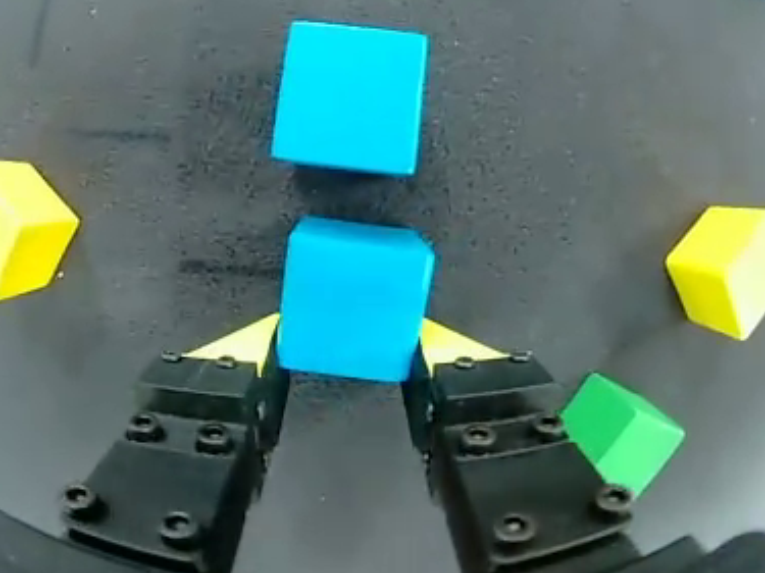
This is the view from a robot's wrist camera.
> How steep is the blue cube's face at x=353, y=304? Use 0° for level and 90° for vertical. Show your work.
Normal (right, down, forward): (0.03, 0.28, -0.96)
Up: (0.06, 0.23, -0.97)
Result: 3°.
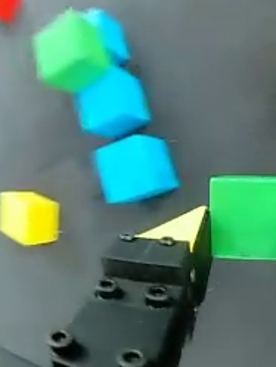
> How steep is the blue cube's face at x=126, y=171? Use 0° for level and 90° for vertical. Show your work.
Normal (right, down, forward): (-0.49, 0.02, -0.87)
Up: (-0.50, 0.03, -0.87)
Result: 1°.
